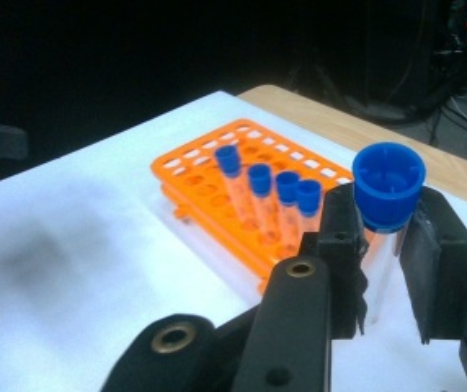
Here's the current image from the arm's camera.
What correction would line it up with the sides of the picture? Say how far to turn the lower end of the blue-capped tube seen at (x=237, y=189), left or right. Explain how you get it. Ends: lower (x=249, y=230); upper (x=224, y=146)
Result: Turn it 17 degrees left
